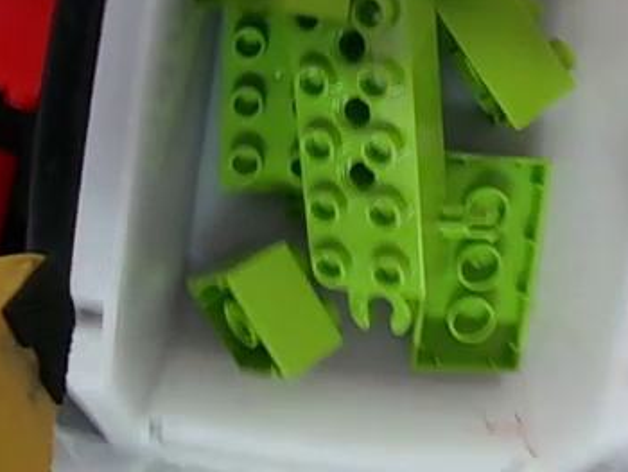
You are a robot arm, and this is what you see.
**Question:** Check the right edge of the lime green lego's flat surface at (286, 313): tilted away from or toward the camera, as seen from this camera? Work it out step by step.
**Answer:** Normal (right, down, forward): x=0.48, y=-0.05, z=-0.88
Result: away

